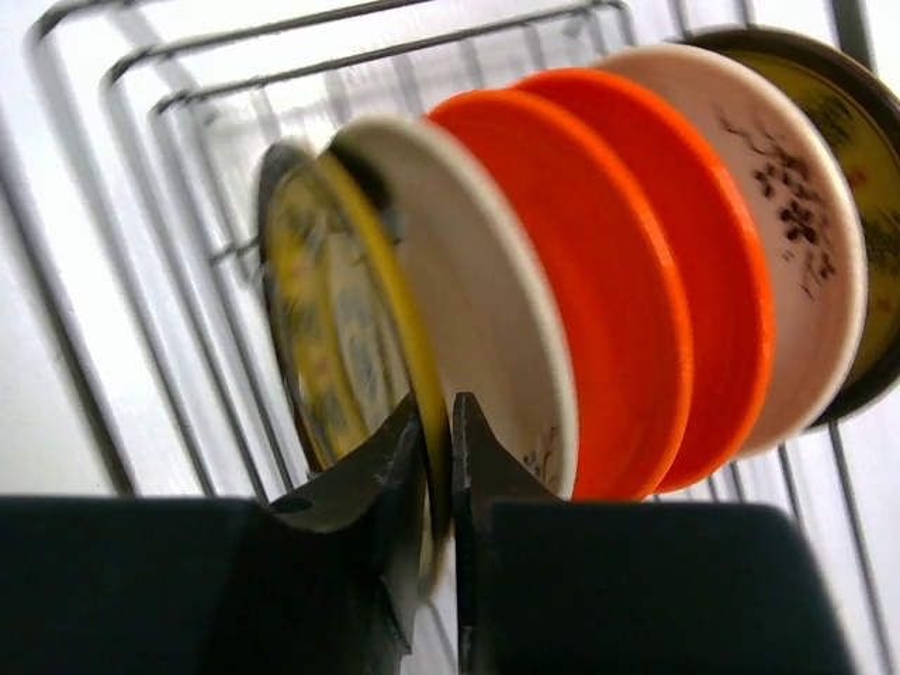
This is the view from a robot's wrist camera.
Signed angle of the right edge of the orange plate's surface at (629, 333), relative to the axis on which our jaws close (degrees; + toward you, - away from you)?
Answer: 48
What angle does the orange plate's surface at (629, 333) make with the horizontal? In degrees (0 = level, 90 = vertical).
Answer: 64 deg.
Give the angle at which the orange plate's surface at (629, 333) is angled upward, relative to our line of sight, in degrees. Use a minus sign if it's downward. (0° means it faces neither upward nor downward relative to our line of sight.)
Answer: -16
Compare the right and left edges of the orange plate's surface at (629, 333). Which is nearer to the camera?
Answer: The right edge.
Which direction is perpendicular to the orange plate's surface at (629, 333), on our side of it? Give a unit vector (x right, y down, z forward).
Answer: x=-0.77, y=0.24, z=-0.60
